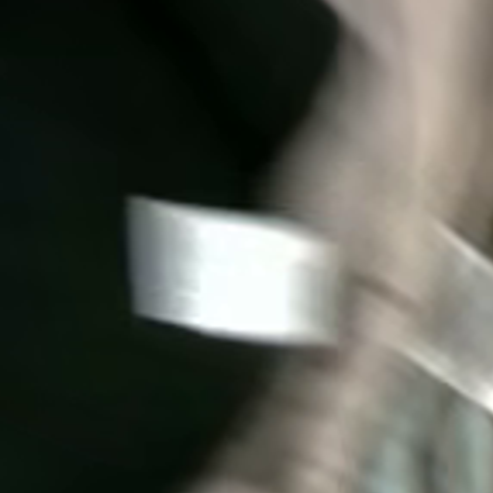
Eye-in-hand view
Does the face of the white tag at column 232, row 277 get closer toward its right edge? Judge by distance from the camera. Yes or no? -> yes
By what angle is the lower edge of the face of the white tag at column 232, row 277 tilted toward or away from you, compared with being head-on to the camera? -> away from me by 4 deg
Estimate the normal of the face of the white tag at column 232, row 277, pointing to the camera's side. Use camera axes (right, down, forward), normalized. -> (-0.40, 0.05, -0.92)
